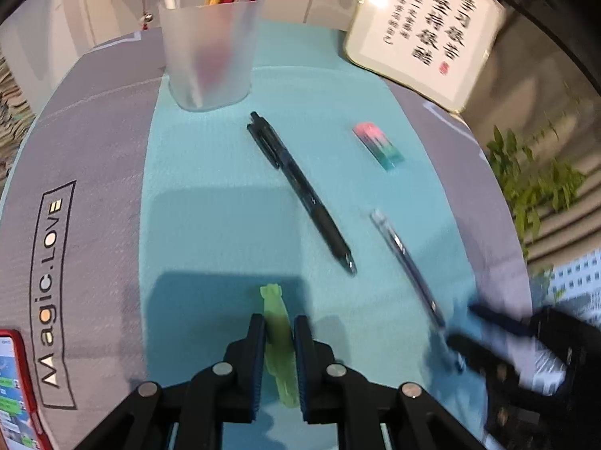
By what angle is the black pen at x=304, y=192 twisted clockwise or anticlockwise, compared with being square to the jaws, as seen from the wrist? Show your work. Ends: upper x=250, y=113; lower x=354, y=274
Axis, lower to upper (right, down, forward): (-0.50, -0.83, 0.24)
Fingers: (-0.08, -0.12, 0.99)
Result: 32 degrees anticlockwise
